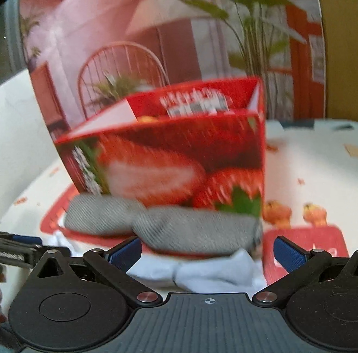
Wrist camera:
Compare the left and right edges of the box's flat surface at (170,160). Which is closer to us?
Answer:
right
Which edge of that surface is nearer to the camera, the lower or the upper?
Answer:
upper
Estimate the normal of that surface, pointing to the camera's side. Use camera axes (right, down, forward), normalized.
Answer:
x=-0.35, y=0.58, z=-0.73
